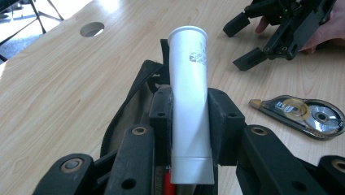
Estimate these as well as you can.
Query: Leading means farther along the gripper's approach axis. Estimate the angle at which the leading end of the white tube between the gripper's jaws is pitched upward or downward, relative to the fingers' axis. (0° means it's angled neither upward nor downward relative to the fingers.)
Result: up by 54 degrees
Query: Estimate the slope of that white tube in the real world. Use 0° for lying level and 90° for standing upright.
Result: 15 degrees
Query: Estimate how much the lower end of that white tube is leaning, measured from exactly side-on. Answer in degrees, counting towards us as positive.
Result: 20
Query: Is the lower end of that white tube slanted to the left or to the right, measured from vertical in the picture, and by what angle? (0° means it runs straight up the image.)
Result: right by 1 degree
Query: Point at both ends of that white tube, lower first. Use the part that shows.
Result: (191, 184) and (188, 26)
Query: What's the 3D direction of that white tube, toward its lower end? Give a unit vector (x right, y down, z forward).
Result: (-0.01, 0.95, -0.32)
